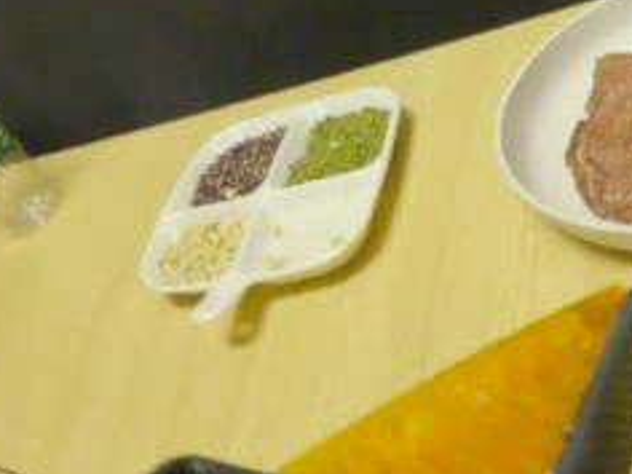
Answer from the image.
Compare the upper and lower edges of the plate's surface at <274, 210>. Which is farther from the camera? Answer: Upper
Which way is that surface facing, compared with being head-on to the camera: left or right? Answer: Left
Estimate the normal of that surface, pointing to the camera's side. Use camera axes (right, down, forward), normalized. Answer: (-0.52, -0.67, -0.54)
